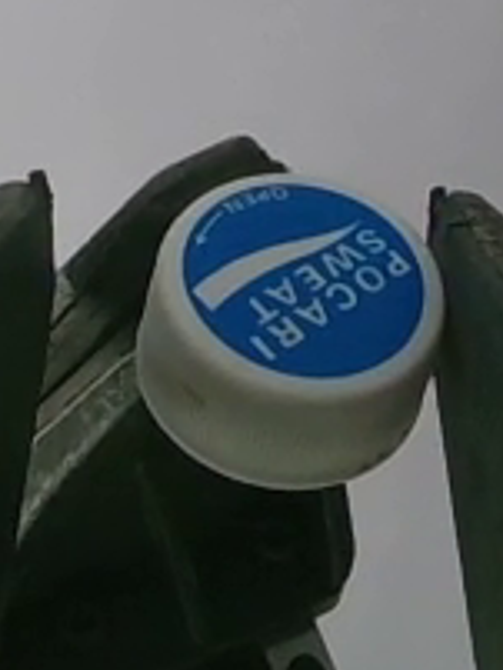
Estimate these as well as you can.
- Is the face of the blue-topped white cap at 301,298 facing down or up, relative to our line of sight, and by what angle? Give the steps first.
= Normal (right, down, forward): [0.14, -0.55, -0.82]
Result: up by 36°
